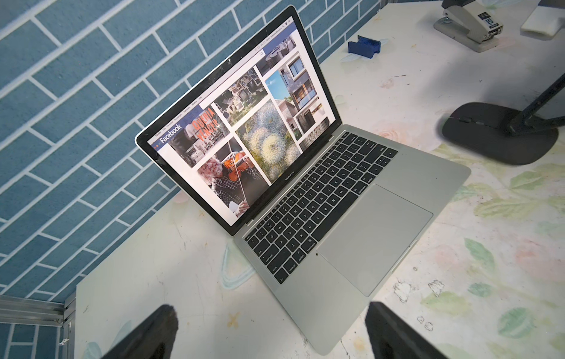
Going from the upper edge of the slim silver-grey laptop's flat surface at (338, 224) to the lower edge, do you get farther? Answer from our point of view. No.
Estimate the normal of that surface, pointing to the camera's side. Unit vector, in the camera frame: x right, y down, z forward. [-0.31, -0.57, -0.76]
